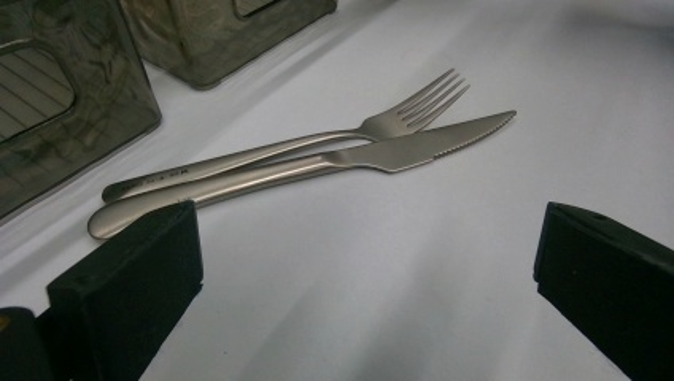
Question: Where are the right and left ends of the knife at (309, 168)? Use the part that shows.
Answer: (518, 127) and (83, 213)

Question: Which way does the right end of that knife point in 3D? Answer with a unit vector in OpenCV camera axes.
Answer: (0.94, -0.21, 0.26)

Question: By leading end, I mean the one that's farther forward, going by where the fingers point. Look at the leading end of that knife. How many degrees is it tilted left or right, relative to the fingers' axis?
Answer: 72 degrees right

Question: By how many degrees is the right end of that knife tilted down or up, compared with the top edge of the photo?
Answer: 11 degrees up

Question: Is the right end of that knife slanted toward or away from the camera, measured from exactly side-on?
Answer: away from the camera

